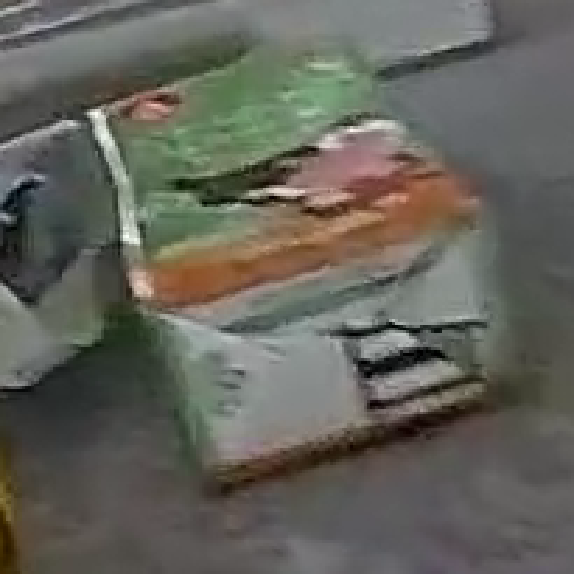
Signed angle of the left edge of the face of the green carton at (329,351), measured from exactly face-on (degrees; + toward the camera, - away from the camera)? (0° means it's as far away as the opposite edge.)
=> 10
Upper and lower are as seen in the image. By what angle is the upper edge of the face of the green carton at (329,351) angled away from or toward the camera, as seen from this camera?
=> 7° toward
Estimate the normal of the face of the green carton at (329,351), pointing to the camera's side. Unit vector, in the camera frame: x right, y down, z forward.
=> (0.14, 0.09, -0.99)
